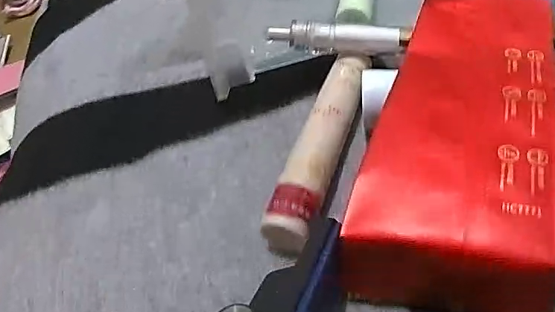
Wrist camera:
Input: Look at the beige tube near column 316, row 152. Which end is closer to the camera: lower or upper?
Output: The lower end
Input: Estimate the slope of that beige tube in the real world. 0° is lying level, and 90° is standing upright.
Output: 0°
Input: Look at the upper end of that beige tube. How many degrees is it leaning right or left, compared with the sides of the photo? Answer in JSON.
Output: {"direction": "right", "degrees": 22}
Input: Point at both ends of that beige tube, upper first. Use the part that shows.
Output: column 358, row 54 and column 277, row 251
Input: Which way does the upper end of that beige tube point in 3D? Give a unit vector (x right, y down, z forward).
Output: (0.36, -0.74, 0.56)
